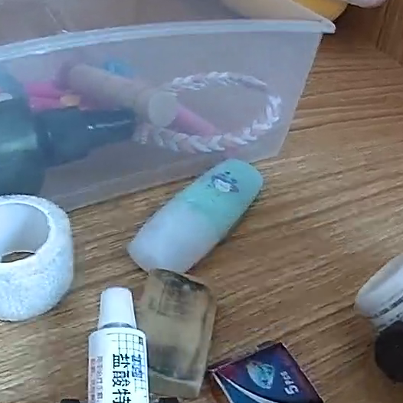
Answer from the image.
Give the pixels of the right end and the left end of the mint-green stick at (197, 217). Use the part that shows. (254, 166) and (140, 269)
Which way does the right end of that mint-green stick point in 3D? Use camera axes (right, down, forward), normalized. (0.56, -0.49, 0.67)
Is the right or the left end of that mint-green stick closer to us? Left
